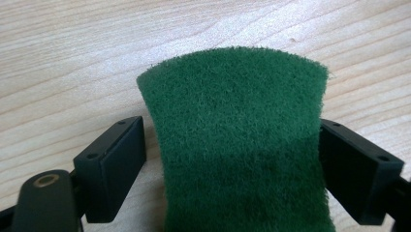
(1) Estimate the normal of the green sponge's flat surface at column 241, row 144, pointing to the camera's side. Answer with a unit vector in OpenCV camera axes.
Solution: x=0.02, y=-0.10, z=-0.99
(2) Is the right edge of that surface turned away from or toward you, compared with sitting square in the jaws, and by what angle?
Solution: Away by 1°.
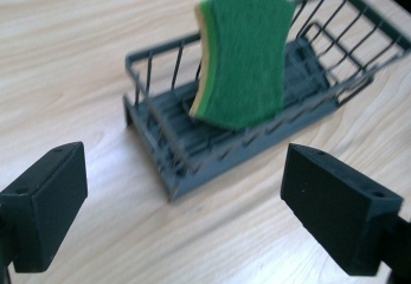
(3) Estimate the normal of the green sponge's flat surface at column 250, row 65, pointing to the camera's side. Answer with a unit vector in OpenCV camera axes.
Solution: x=0.50, y=0.27, z=-0.82
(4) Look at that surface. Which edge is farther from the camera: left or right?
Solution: Right.
